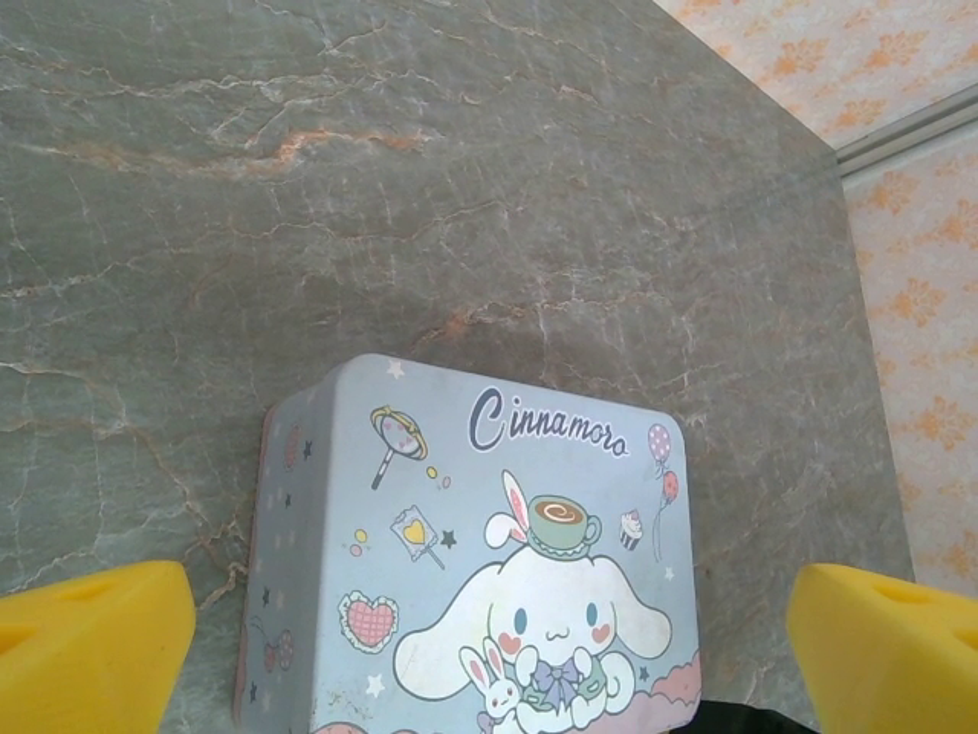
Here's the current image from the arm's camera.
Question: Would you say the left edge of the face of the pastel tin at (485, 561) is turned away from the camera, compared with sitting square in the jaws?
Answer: no

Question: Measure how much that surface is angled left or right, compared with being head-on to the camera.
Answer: 38° right

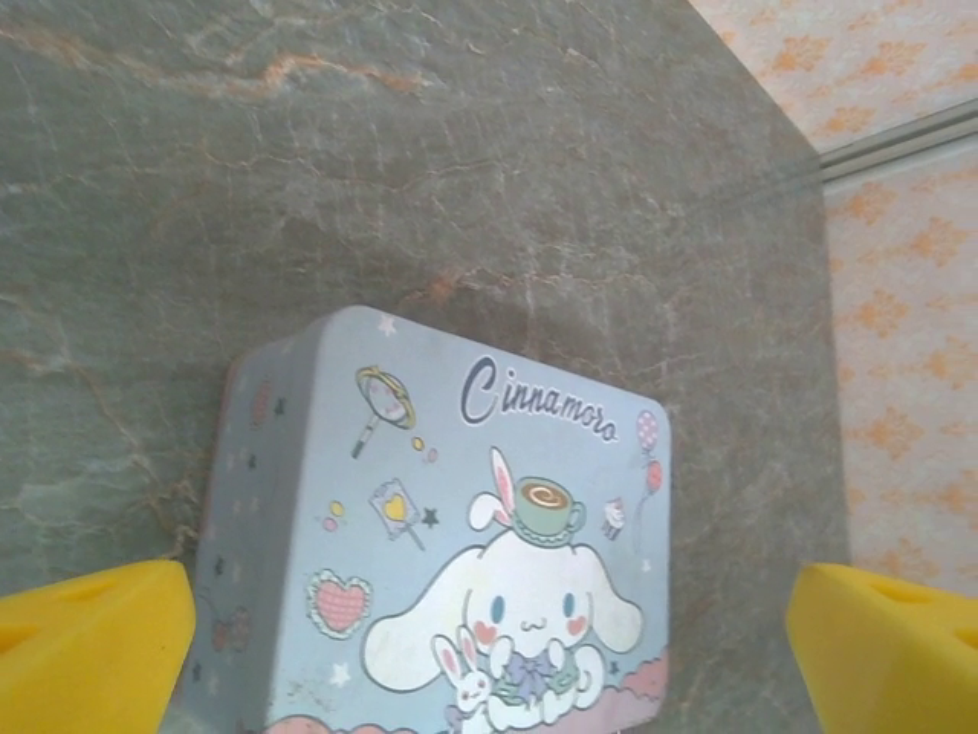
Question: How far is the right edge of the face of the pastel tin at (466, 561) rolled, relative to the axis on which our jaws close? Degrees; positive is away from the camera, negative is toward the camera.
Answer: 44

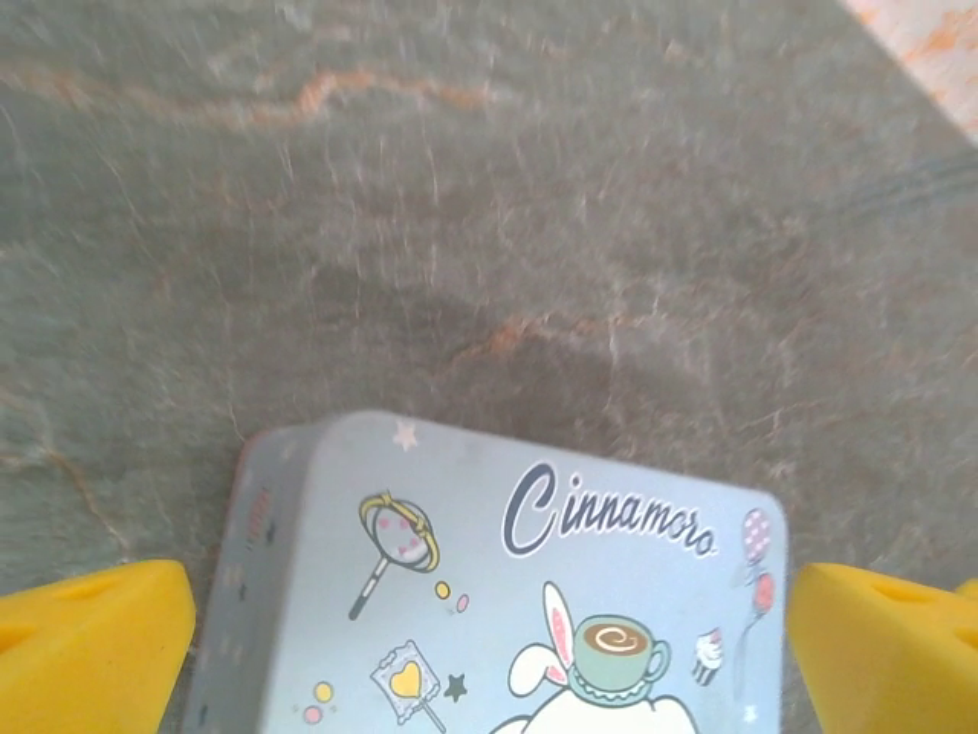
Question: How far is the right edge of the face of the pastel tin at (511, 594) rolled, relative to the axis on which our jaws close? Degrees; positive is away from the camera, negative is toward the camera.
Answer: 35

